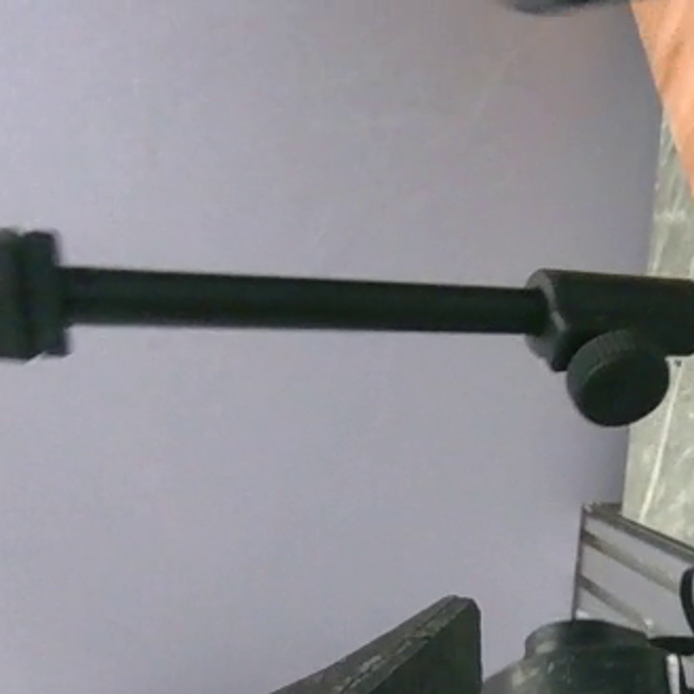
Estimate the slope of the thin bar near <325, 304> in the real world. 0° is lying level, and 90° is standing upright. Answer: 84 degrees
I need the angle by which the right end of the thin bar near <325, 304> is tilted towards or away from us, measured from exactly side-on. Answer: away by 8 degrees
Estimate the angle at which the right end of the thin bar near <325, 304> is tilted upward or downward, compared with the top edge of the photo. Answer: down by 2 degrees
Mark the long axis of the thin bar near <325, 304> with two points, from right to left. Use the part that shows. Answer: <545, 313> and <64, 295>
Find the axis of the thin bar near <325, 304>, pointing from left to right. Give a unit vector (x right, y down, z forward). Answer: [0.99, -0.01, 0.15]
